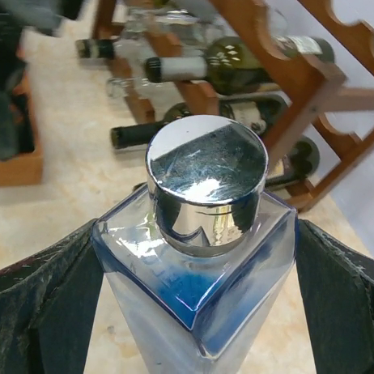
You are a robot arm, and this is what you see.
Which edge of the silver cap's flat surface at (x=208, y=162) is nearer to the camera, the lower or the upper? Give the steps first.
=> Normal (right, down, forward): (-0.01, -0.57, -0.82)
Result: lower
